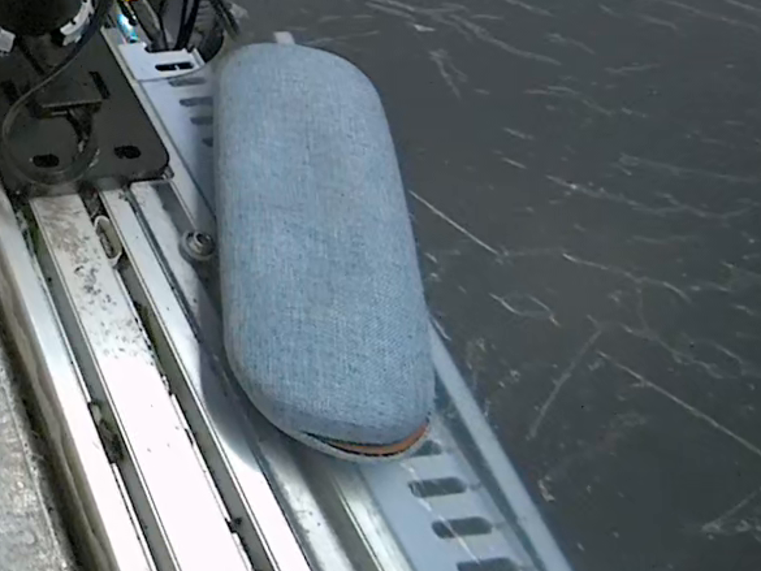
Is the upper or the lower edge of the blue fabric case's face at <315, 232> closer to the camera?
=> lower
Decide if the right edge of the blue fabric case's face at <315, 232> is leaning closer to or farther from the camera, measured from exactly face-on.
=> farther
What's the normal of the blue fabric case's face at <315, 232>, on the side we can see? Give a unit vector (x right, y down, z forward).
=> (0.22, -0.57, -0.79)
